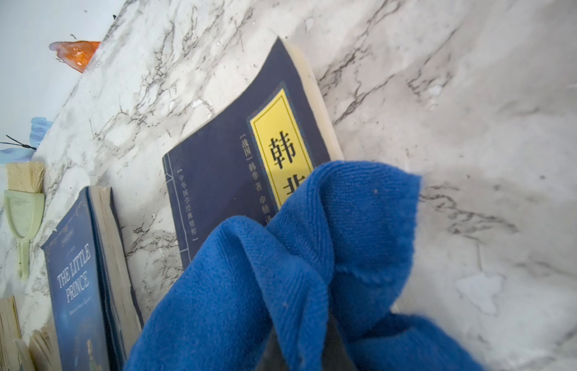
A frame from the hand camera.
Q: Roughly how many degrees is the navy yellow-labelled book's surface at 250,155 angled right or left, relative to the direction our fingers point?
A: left by 33 degrees
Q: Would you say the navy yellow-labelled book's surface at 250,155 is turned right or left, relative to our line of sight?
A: left
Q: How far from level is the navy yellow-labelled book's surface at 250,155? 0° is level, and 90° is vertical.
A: 5 degrees
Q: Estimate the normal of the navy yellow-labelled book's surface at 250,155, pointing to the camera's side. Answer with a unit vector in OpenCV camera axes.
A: (-0.53, -0.02, -0.85)
